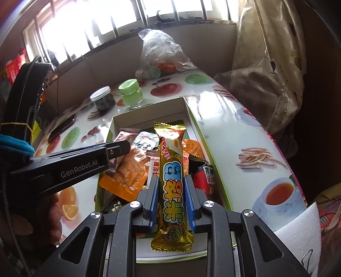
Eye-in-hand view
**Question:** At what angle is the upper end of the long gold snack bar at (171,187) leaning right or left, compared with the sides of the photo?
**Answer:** 1 deg left

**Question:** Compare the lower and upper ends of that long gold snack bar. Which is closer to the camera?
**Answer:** lower

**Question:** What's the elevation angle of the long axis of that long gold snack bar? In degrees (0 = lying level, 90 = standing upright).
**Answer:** 8 deg

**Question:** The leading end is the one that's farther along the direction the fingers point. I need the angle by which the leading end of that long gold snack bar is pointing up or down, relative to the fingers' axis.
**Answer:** 43 deg up

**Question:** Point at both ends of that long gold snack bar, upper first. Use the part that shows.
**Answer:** (170,122) and (172,251)

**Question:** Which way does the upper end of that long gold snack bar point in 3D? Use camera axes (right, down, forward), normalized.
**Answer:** (-0.02, -0.81, 0.58)

